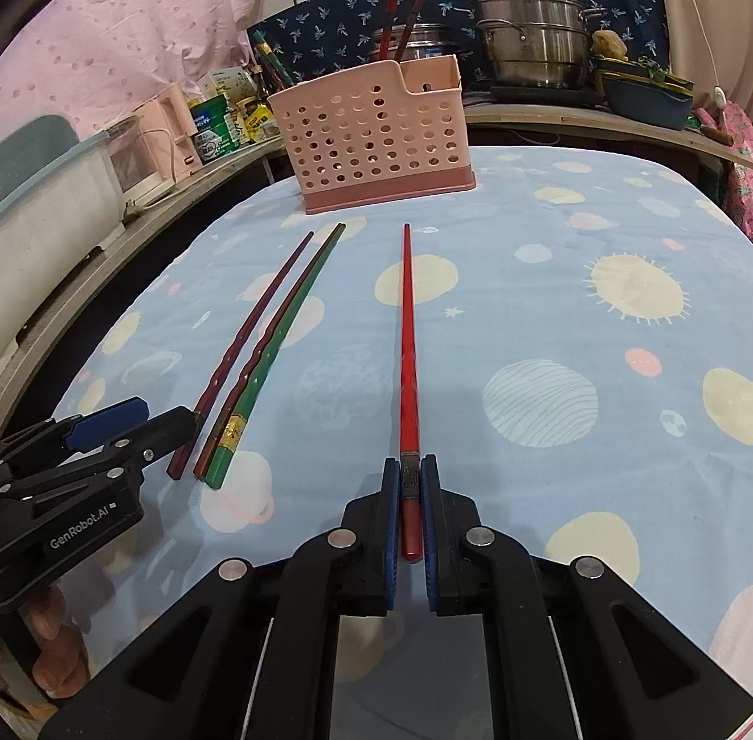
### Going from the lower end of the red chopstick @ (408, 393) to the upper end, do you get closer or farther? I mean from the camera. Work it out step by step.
Ends: upper (406, 223); lower (411, 562)
Axis, lower to upper (right, down, forward): [0.05, -0.73, 0.69]
Result: Farther

